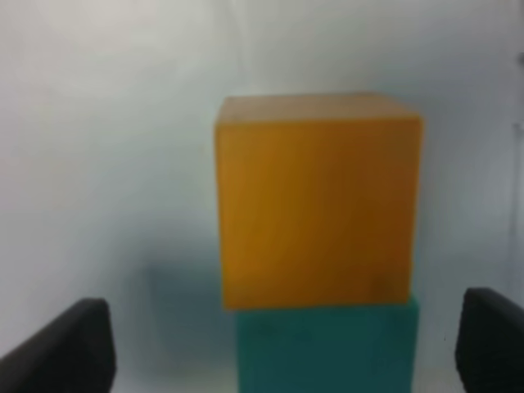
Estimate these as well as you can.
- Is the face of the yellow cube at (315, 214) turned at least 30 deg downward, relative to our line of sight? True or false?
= false
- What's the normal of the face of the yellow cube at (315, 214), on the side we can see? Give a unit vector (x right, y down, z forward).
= x=0.07, y=0.33, z=-0.94
